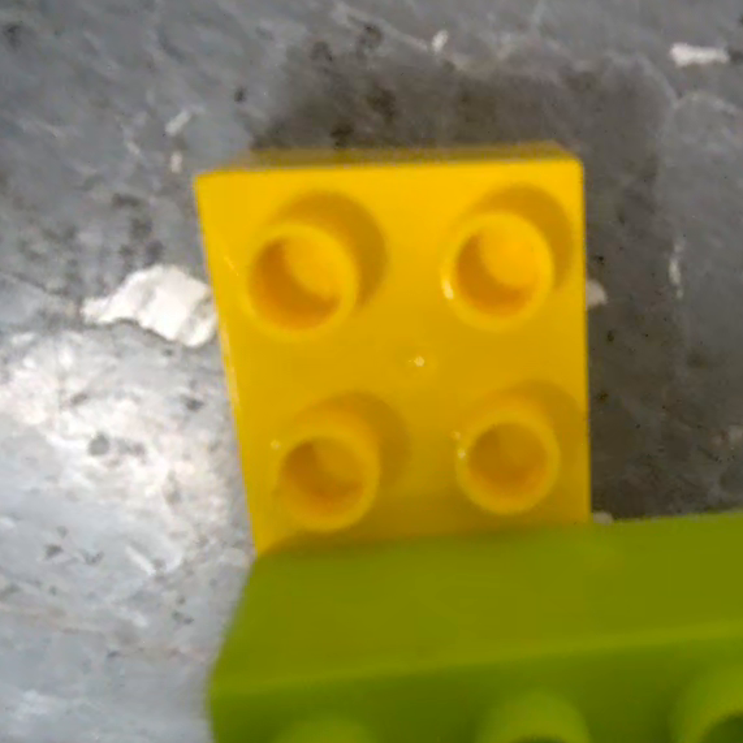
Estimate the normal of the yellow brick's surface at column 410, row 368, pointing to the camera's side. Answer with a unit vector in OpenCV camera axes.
(-0.04, 0.34, -0.94)

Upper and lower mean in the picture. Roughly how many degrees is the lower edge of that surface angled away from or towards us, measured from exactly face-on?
Away by 20°.

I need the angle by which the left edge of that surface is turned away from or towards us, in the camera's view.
0°.

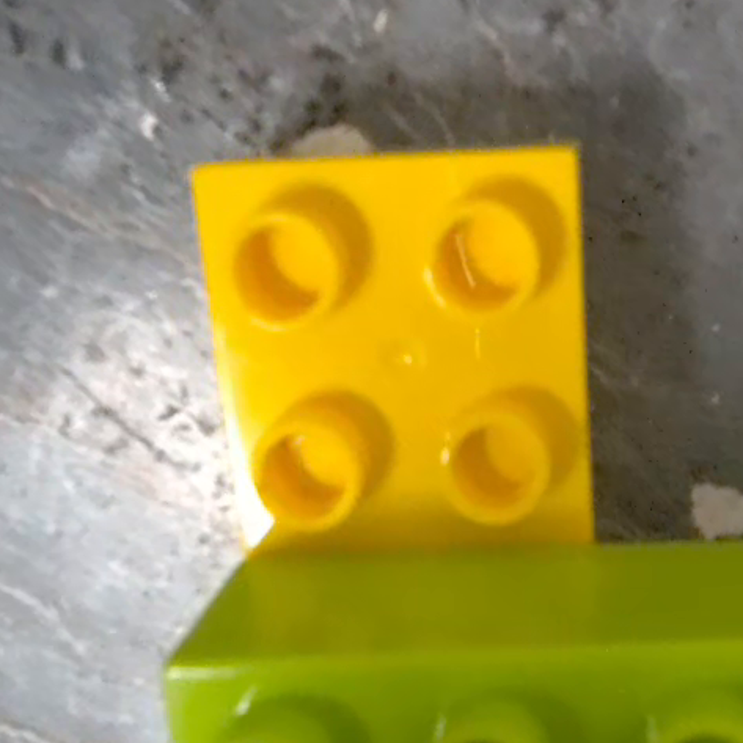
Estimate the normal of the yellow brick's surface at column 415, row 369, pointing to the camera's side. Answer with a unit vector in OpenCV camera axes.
(-0.17, 0.19, -0.97)

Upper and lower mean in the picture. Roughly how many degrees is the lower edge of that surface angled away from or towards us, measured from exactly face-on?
Away by 11°.

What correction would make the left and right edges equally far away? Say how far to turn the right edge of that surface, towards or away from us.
Turn it away from us by 8°.

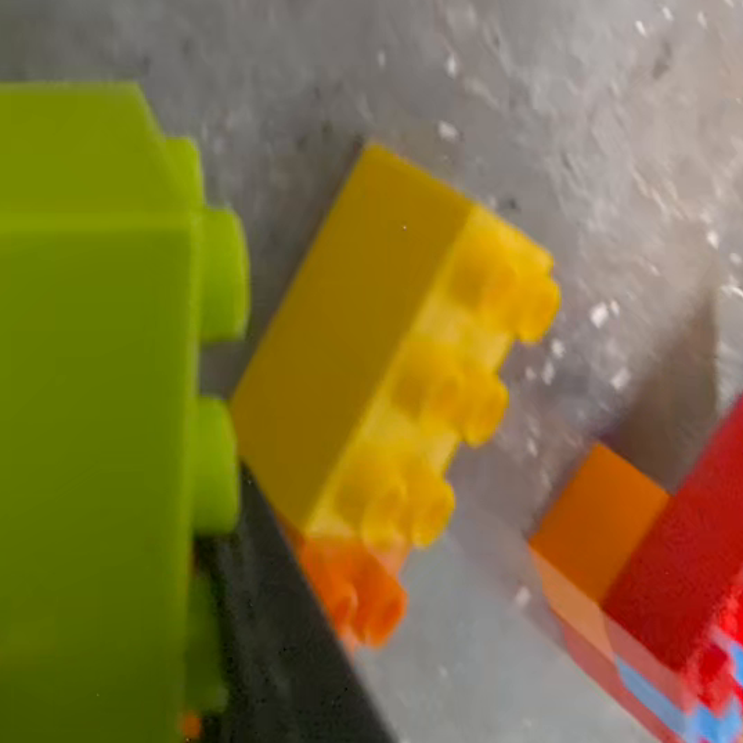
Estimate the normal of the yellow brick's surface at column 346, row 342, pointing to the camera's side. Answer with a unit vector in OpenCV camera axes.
(-0.40, -0.11, -0.91)

